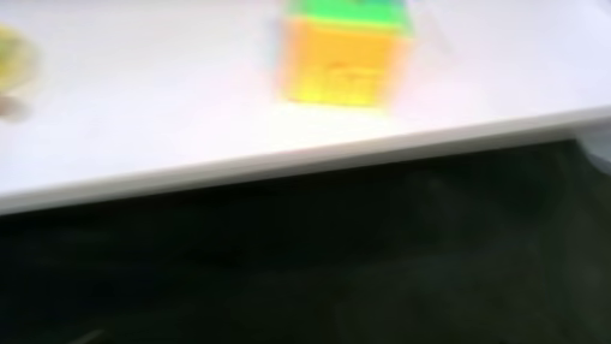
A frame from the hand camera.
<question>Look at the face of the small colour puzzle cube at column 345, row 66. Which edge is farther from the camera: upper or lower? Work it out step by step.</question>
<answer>Normal (right, down, forward): (0.02, 0.82, -0.57)
Result: the lower edge</answer>
